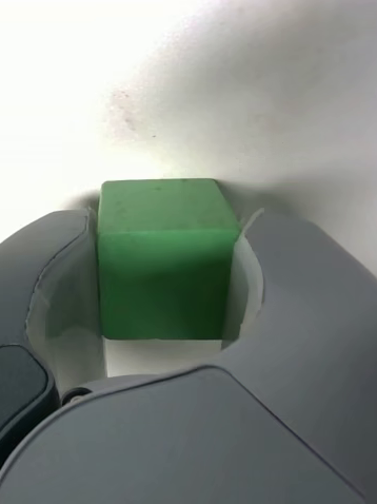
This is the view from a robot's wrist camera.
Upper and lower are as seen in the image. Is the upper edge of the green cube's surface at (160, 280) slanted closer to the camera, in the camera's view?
yes
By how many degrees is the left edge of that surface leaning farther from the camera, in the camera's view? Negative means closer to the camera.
-5
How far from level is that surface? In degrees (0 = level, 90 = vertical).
5 deg
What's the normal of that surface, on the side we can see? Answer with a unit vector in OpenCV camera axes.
(0.14, 0.41, -0.90)
